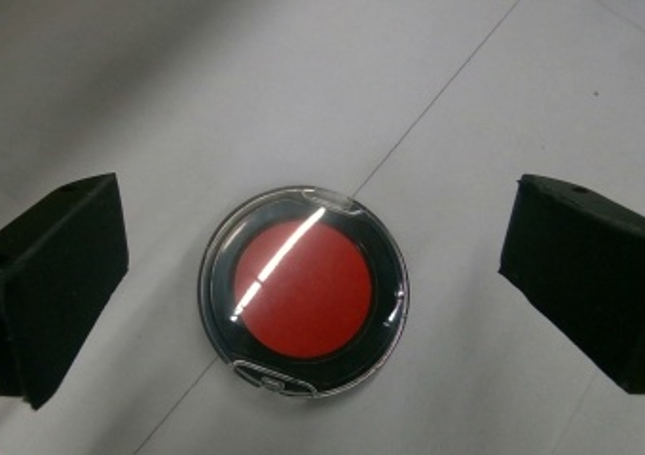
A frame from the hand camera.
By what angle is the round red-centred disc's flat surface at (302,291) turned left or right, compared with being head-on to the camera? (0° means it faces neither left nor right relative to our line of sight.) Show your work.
Normal (right, down, forward): [0.13, -0.27, -0.95]
Result: Right by 5°.
